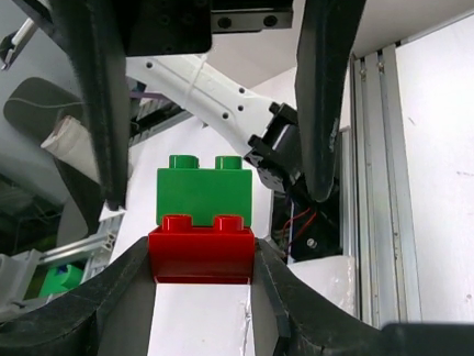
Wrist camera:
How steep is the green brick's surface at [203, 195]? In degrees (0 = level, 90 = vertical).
57 degrees
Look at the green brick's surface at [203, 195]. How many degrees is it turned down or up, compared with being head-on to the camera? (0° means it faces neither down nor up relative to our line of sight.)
3 degrees down
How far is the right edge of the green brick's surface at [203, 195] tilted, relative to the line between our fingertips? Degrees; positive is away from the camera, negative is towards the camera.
1
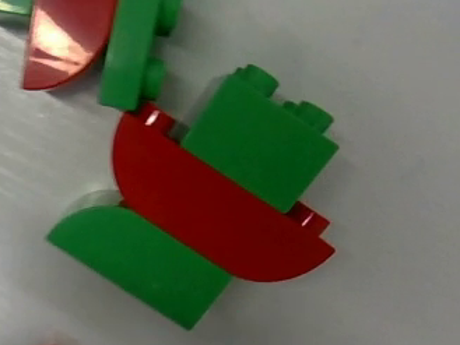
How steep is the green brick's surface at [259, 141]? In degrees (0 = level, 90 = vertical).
1 degree
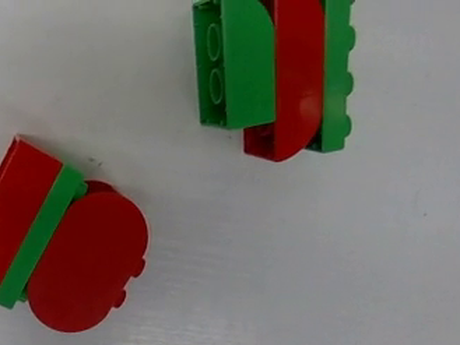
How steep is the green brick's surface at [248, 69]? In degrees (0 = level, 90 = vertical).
1 degree
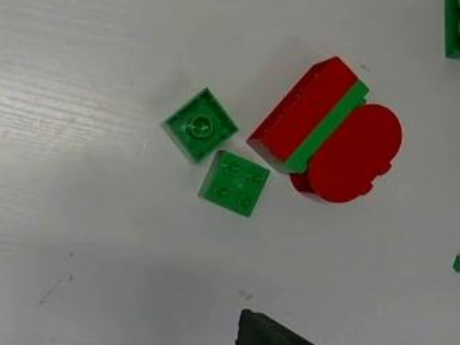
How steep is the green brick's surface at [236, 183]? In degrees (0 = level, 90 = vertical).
1 degree
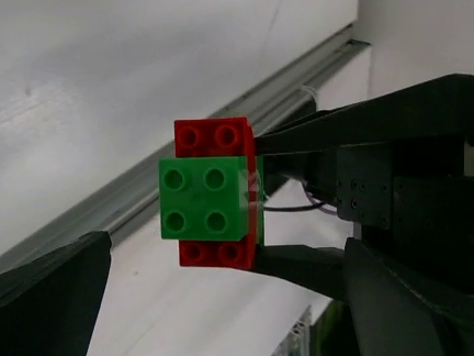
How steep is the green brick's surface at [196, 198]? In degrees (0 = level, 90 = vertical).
67 degrees
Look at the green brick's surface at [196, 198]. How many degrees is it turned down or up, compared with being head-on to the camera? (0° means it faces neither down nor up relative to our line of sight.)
6 degrees down
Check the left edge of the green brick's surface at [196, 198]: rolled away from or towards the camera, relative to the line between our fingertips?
away from the camera
